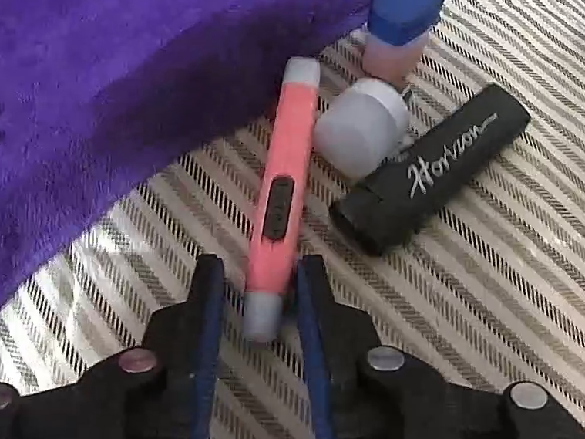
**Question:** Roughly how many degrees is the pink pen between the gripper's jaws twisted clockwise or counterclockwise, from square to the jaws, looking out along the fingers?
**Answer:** CW by 13°.

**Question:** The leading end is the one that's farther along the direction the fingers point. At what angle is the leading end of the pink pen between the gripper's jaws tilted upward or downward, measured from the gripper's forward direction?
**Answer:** Up by 47°.

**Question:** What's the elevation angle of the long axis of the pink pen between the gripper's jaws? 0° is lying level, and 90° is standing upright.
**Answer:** 4°.

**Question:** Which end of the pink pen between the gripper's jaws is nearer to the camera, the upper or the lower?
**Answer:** Lower.

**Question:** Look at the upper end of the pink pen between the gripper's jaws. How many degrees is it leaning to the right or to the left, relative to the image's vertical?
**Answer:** Right by 9°.

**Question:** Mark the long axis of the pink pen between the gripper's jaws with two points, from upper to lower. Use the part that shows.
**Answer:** (302, 57) and (257, 341)

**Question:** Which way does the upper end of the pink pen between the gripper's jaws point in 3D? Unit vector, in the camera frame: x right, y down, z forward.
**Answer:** [0.14, -0.93, 0.33]

